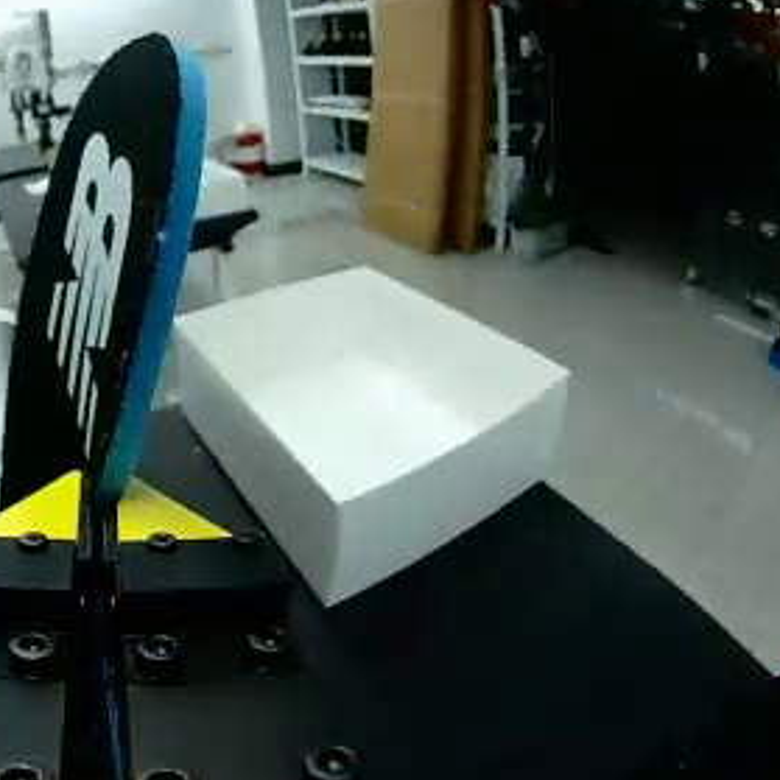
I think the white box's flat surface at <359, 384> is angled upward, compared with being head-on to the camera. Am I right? Yes.
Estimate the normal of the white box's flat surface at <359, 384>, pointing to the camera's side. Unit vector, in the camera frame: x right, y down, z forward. (0.05, -0.84, -0.54)
